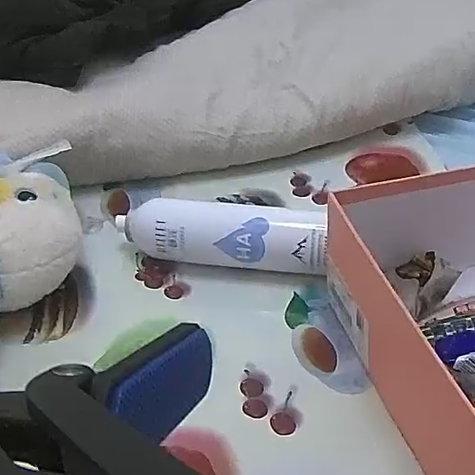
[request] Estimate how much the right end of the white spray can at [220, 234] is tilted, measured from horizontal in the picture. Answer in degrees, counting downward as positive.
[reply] 6
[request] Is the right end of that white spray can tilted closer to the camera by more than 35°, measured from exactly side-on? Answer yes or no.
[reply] No
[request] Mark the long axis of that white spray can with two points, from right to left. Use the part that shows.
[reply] [327, 245] and [114, 222]
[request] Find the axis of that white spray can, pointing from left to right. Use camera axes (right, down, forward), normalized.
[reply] x=0.97, y=0.10, z=-0.20
